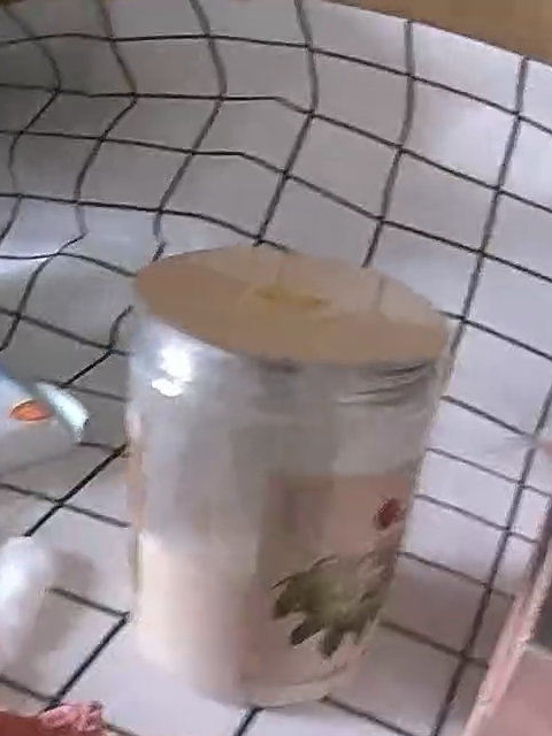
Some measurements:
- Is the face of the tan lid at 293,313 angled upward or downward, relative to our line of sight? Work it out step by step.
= Normal (right, down, forward): [0.10, -0.89, -0.45]
Result: up
